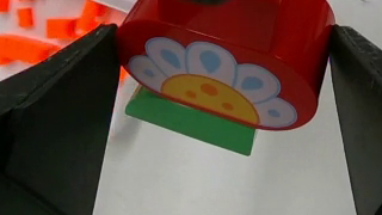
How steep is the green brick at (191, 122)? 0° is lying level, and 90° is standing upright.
7 deg
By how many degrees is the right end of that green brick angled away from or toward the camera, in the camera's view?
toward the camera by 1 deg
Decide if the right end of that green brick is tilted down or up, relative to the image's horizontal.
down
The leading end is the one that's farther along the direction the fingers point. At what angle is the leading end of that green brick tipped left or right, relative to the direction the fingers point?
left by 74 deg
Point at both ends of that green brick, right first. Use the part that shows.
(253, 144) and (129, 99)
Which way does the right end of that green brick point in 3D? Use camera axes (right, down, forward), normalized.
[0.94, 0.34, -0.03]
